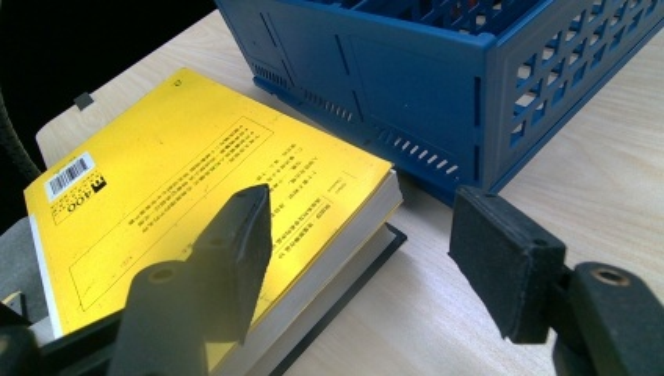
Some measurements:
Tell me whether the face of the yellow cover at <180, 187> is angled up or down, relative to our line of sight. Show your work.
Normal (right, down, forward): x=-0.33, y=-0.59, z=-0.74
Result: up
